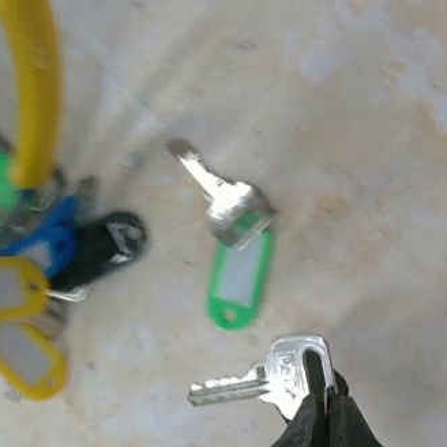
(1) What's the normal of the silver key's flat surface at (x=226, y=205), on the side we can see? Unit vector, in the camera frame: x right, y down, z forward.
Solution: x=-0.36, y=-0.16, z=-0.92
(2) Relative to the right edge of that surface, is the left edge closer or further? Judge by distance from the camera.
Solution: Further.
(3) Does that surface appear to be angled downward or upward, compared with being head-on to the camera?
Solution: Up.
